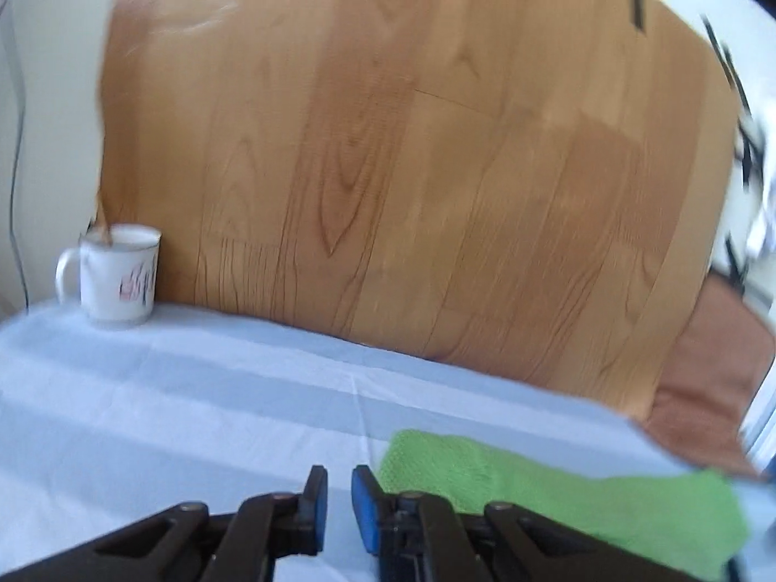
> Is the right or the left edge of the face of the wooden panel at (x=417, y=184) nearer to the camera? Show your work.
Normal (right, down, forward): (0.11, 0.34, -0.93)
Result: left
